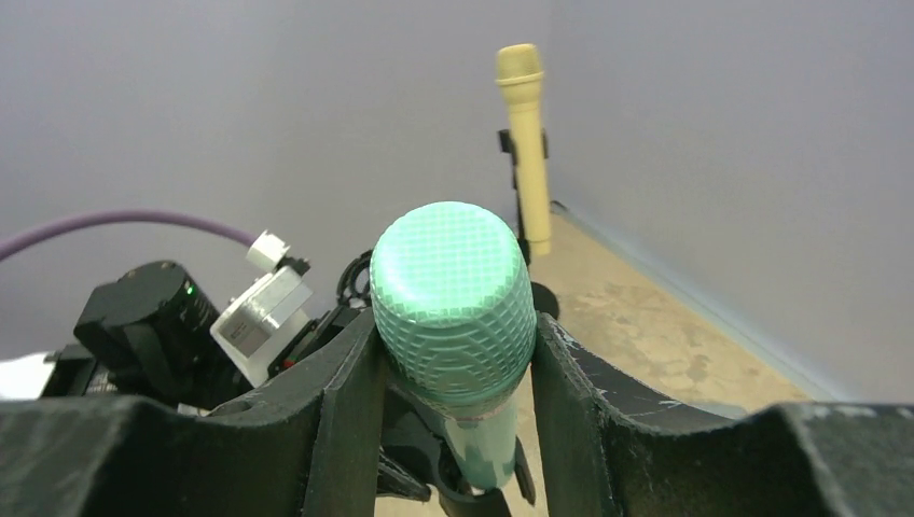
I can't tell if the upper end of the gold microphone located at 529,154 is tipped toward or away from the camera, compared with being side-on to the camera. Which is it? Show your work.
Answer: Ends: upper 517,44; lower 541,255
Axis, lower to upper (right, down, forward): [-0.18, -0.88, -0.44]
Result: Toward.
